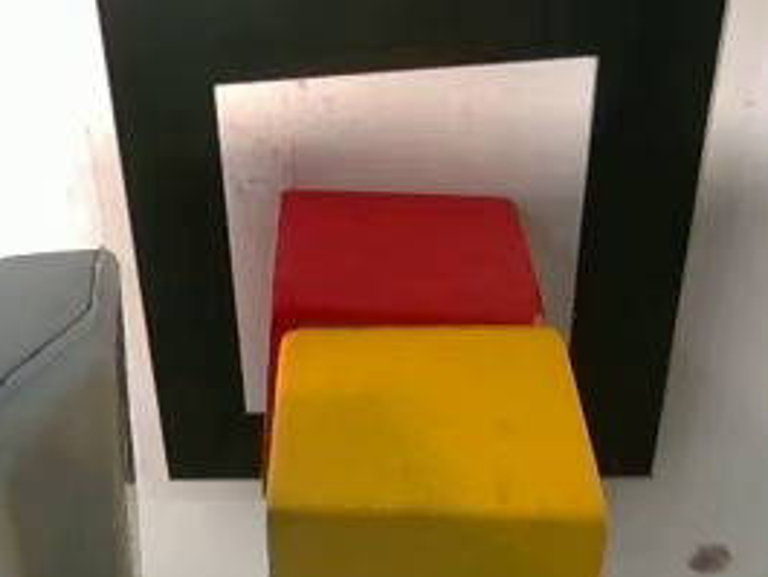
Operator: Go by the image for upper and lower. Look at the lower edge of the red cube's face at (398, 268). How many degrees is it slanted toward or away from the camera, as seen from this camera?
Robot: toward the camera by 59 deg
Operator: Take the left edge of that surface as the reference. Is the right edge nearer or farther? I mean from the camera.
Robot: farther
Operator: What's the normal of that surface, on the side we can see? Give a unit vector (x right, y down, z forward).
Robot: [0.09, -0.85, -0.52]
